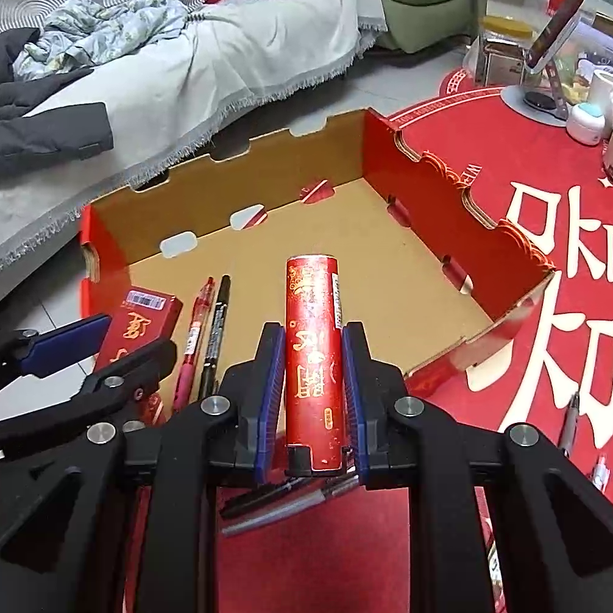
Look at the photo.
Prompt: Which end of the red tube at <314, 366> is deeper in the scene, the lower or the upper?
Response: Upper

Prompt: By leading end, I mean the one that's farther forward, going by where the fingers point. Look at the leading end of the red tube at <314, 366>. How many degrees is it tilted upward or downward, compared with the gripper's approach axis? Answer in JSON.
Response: {"direction": "up", "degrees": 43}

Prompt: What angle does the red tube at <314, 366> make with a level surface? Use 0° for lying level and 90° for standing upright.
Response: 11°

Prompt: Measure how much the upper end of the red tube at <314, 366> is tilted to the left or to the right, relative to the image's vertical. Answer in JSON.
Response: {"direction": "left", "degrees": 1}

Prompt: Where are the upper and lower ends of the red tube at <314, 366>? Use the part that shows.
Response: <312, 254> and <316, 477>

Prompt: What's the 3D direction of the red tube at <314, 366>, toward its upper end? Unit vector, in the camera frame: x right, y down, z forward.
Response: (-0.01, -0.93, 0.37)

